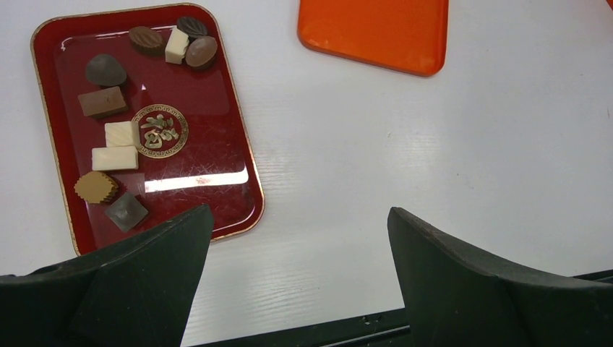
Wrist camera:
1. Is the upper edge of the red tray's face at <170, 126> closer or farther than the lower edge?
Farther
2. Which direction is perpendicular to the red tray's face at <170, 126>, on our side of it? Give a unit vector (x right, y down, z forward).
x=0.21, y=-0.15, z=-0.97
